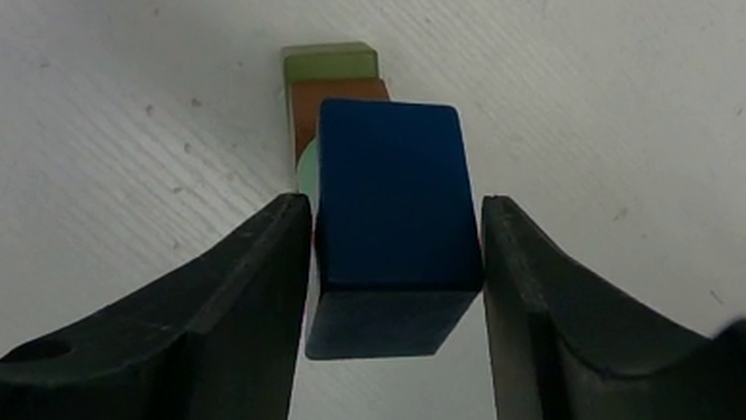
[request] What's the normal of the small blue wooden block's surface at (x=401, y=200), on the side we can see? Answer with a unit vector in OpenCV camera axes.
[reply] x=0.12, y=-0.47, z=-0.88
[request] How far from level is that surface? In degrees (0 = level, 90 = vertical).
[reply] 46 degrees
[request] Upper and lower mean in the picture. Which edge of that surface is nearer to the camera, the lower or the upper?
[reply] the lower edge
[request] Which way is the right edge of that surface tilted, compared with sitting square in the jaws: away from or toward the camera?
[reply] away from the camera
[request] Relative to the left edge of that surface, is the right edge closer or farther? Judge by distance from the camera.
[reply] farther
